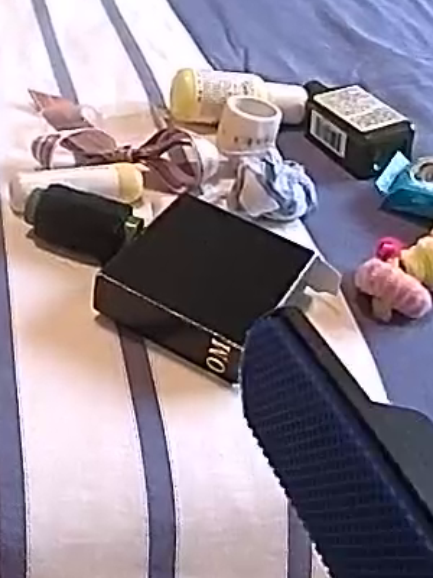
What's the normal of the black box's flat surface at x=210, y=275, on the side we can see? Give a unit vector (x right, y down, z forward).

x=0.17, y=-0.70, z=-0.69

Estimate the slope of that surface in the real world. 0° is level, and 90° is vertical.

5°

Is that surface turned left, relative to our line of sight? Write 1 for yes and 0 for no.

0

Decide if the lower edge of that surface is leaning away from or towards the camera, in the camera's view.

Towards

